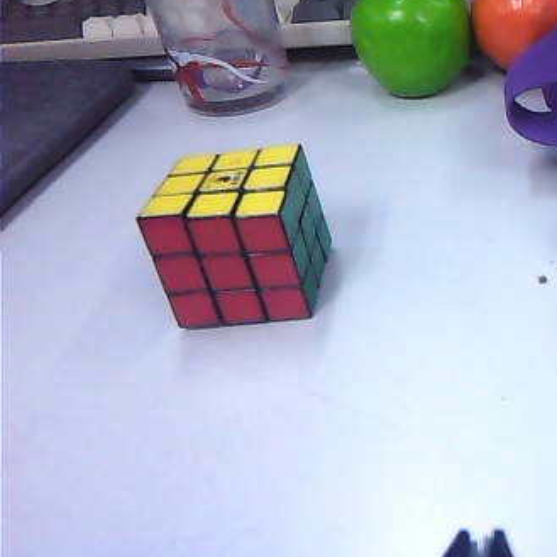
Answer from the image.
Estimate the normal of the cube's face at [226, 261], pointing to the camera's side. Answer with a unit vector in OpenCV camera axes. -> x=-0.20, y=0.61, z=-0.77
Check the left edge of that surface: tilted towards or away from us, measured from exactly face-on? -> Away.
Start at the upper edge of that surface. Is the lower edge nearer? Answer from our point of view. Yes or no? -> No.
